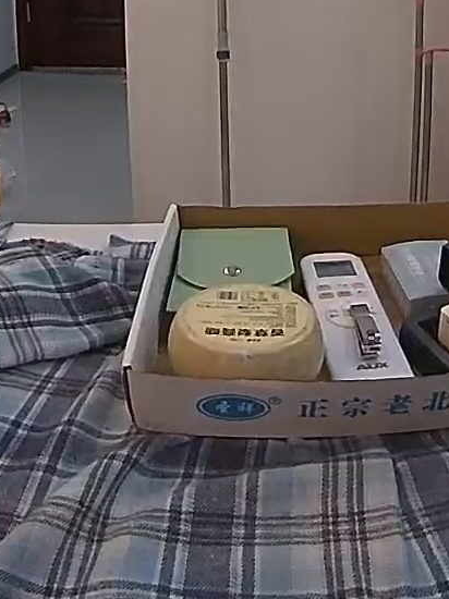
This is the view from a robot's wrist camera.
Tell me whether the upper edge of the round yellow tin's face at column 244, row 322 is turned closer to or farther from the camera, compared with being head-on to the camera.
farther

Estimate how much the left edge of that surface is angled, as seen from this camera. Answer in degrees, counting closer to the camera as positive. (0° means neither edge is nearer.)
1

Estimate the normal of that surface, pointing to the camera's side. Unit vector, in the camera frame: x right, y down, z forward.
x=0.00, y=-0.84, z=-0.53

